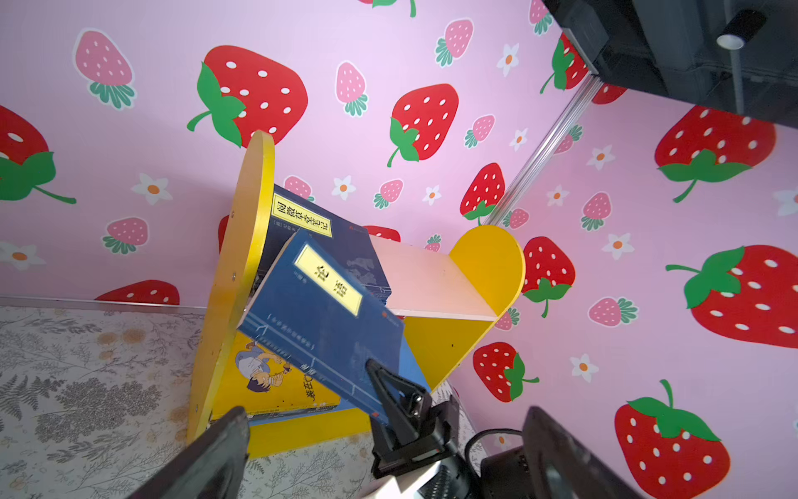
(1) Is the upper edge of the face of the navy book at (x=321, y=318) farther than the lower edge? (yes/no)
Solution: yes
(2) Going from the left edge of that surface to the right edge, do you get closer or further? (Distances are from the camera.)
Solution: further
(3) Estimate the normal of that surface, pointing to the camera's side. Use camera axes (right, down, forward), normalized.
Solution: x=0.76, y=-0.48, z=-0.43
